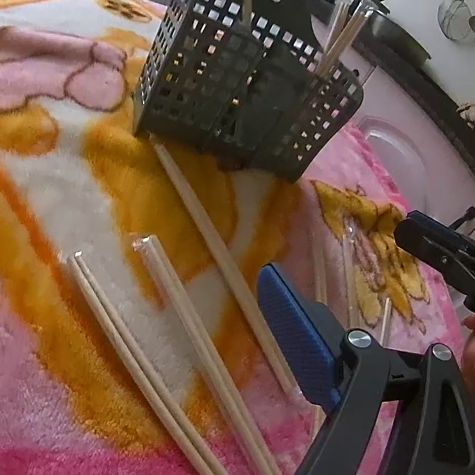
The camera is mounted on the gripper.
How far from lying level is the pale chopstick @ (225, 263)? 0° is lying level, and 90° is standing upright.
2 deg.
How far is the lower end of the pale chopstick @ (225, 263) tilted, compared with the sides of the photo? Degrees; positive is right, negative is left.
29
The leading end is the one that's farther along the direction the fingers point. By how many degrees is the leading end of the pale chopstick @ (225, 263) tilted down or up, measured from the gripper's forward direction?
Up by 41 deg.
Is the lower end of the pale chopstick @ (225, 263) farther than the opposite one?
Nope.
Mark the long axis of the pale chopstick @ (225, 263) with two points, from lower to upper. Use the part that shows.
(293, 392) and (151, 134)
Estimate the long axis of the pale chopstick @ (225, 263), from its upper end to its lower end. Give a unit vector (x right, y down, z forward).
(0.50, 0.84, -0.22)
